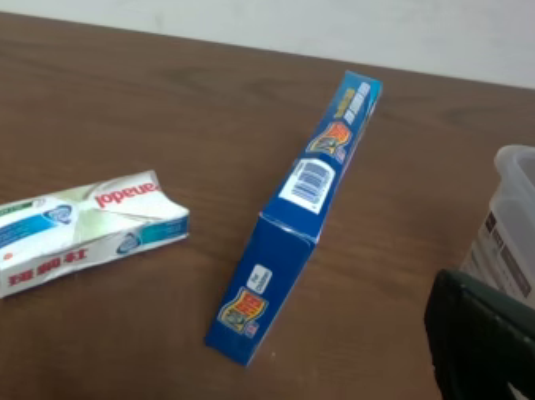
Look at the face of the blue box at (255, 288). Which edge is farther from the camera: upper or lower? lower
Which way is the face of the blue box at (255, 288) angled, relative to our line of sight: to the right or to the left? left
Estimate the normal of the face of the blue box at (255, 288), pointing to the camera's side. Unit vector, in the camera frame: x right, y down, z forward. [-0.32, 0.56, -0.76]
